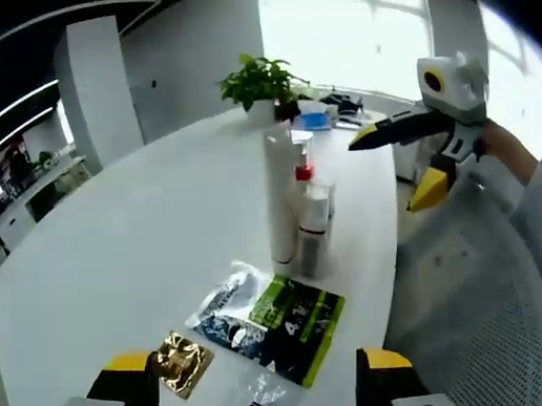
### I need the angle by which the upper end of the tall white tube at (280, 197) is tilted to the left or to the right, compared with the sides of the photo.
Left by 3 degrees.

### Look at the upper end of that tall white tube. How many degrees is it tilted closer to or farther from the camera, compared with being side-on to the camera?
Closer by 35 degrees.

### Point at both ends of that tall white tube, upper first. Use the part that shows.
(275, 122) and (283, 272)

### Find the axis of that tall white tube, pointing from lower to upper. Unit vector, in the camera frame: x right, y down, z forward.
(-0.07, -0.85, -0.53)

